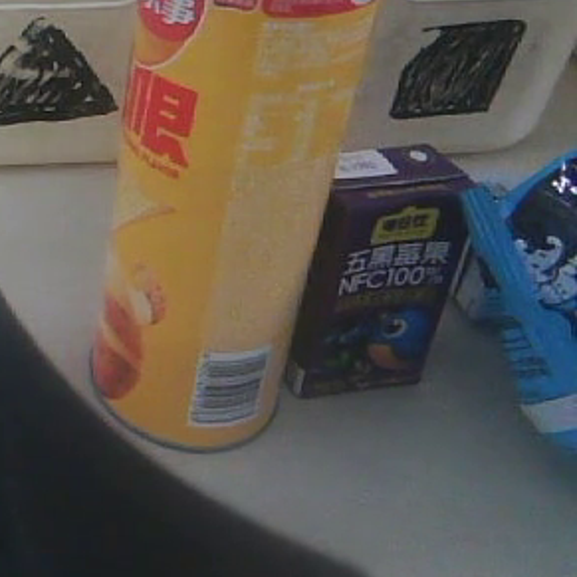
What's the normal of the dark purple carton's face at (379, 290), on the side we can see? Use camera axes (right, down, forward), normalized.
(0.42, 0.66, -0.62)
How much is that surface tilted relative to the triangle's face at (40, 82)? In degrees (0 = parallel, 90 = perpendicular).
8°.
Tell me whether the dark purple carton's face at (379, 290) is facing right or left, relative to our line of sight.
Right.
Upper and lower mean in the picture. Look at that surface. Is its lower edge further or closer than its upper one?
Further.
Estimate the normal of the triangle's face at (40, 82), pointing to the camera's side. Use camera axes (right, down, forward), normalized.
(0.30, 0.71, -0.63)
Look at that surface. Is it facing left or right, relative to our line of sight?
Right.
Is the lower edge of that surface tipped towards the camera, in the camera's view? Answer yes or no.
No.
